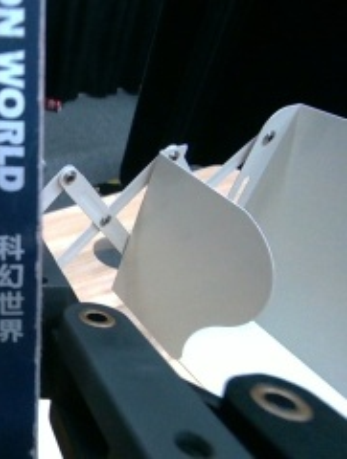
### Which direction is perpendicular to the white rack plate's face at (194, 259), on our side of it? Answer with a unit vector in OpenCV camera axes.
(-0.71, 0.25, -0.66)

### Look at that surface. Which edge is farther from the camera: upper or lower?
the lower edge

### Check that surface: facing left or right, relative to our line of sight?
left

